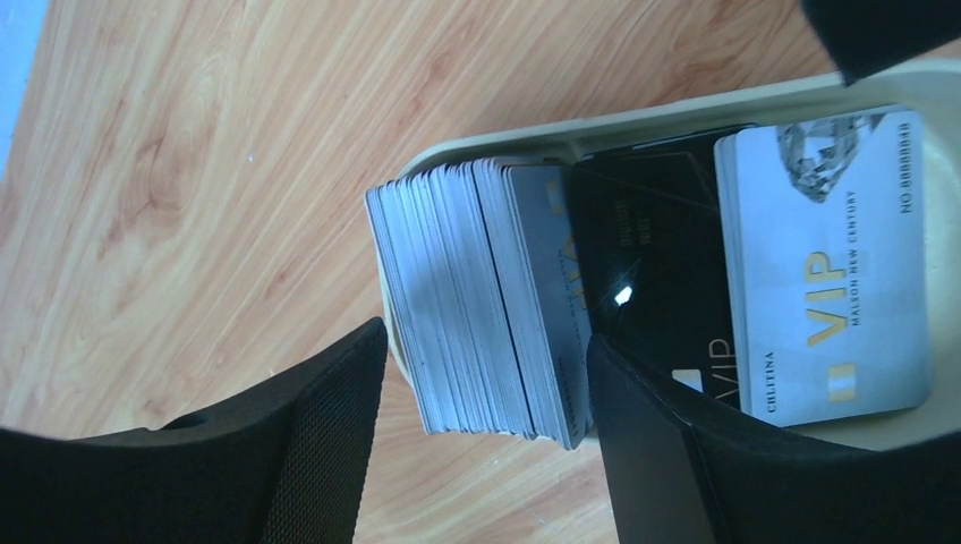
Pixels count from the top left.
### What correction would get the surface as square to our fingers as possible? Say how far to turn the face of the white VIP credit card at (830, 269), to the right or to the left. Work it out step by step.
Normal (right, down, forward): (0.00, 0.13, -0.99)
Fingers: (0.03, -0.76, 0.65)
Result: turn it 2° left

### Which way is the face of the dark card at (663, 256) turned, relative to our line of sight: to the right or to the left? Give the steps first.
Normal (right, down, forward): (-0.50, 0.18, -0.85)
Result: left

